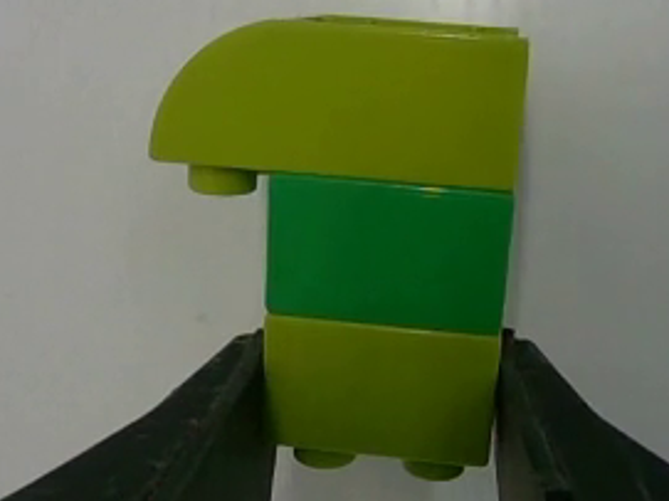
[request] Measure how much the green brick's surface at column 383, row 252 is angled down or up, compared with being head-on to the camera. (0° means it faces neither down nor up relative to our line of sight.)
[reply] 14 deg down
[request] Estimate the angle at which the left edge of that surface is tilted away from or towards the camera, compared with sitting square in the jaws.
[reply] 4 deg away
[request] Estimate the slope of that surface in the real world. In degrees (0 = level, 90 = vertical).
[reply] 5 deg
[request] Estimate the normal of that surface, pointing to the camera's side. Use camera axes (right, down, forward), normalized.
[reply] (-0.16, 0.24, -0.96)
